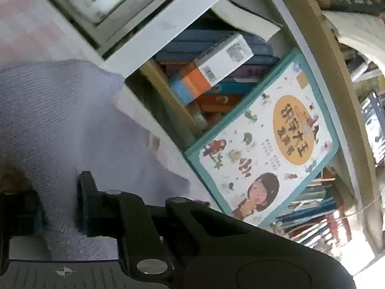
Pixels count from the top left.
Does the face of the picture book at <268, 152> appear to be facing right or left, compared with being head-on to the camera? right
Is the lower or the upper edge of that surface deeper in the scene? the lower edge
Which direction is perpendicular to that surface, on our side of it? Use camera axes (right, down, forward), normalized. (0.35, 0.24, -0.91)
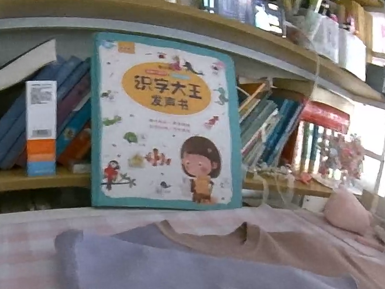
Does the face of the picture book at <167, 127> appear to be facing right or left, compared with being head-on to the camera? right
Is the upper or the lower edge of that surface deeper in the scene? the upper edge
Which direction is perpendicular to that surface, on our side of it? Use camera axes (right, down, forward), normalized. (0.43, -0.20, -0.88)
